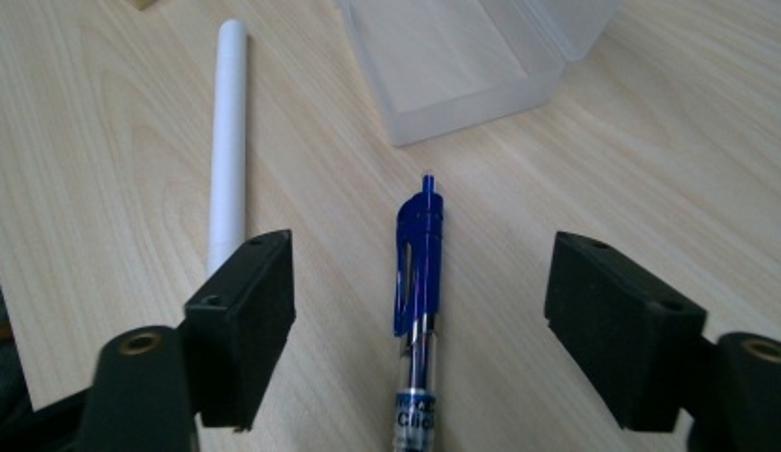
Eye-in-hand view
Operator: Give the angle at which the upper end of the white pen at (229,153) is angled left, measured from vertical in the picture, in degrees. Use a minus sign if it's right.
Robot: -1
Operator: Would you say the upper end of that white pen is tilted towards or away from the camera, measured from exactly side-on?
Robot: Away from the camera.
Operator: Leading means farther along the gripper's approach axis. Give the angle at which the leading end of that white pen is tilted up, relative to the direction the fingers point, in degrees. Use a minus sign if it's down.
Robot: 47
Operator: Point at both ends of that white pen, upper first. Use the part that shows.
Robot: (233,19) and (226,275)
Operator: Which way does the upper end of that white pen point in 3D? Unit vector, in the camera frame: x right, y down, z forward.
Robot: [-0.15, -0.89, 0.42]
